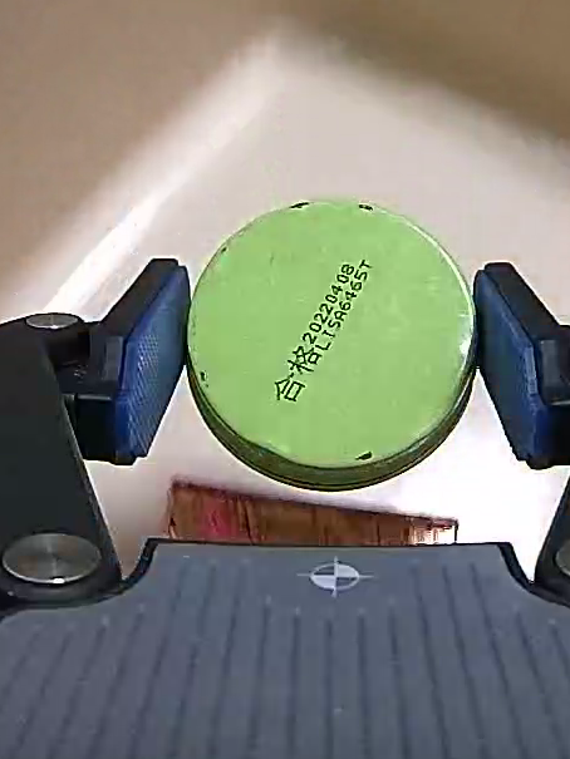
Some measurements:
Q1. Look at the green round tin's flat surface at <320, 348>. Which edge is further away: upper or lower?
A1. upper

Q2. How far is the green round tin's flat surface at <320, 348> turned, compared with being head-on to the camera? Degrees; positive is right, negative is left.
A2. -3

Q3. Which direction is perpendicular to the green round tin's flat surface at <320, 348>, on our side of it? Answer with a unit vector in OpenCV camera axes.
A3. x=-0.07, y=-0.37, z=-0.93

